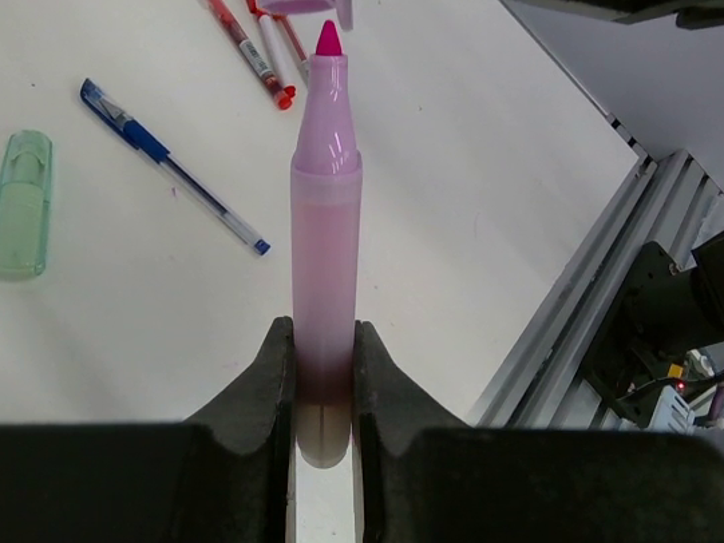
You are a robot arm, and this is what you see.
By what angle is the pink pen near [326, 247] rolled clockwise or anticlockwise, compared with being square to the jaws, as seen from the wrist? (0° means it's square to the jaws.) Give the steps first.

Ends: upper [328, 20]; lower [323, 466]
Axis, lower to upper (right, down, forward): x=0.04, y=-0.91, z=-0.41
Fingers: x=-0.02, y=-0.76, z=0.65
Result: 0 degrees

